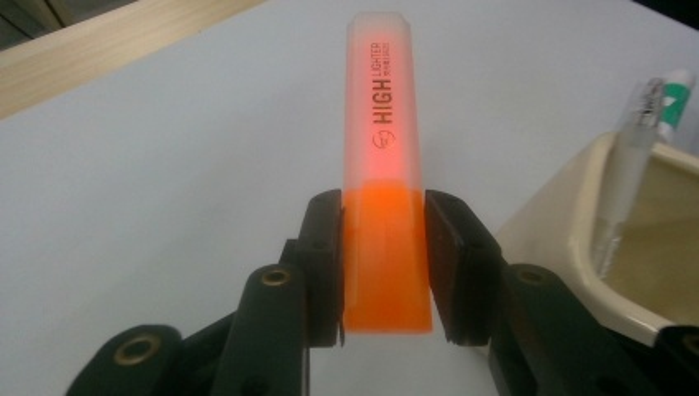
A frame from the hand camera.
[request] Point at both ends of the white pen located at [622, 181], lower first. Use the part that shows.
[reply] [594, 274] and [655, 79]
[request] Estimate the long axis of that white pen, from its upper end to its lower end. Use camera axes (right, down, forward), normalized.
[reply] x=0.03, y=0.91, z=0.41
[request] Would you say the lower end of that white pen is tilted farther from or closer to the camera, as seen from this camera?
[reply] Farther from the camera.
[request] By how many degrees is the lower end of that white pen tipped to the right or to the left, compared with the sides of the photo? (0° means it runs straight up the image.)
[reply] To the left by 17°.
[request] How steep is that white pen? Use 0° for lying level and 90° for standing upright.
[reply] 54°.
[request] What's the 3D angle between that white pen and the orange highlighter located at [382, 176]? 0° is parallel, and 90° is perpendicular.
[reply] 51°.
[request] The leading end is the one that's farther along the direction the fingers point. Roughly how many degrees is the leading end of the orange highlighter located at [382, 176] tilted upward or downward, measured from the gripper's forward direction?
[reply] Upward by 46°.
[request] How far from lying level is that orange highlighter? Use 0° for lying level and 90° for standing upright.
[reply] 4°.
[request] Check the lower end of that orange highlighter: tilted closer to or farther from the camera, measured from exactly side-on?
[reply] Closer to the camera.
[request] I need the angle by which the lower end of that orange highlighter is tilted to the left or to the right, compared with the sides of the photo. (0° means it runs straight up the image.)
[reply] To the right by 2°.
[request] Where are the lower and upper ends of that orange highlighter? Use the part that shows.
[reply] [387, 332] and [376, 12]
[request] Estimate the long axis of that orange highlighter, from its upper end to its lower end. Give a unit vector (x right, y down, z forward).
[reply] x=-0.01, y=0.90, z=-0.44
